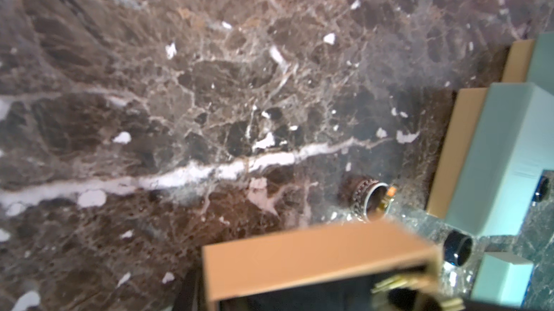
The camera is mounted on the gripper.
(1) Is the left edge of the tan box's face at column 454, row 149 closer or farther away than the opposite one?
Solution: farther away
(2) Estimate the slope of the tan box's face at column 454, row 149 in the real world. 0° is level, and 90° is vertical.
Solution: 82°
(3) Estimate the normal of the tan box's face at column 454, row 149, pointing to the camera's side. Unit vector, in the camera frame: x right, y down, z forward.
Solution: [-0.84, -0.13, -0.53]
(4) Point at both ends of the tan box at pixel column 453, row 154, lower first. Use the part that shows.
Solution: column 433, row 216 and column 474, row 87
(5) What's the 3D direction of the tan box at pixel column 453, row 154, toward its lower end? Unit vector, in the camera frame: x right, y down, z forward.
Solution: [-0.22, 0.97, 0.11]
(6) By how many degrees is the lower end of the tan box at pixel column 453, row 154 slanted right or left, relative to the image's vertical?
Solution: 17° left
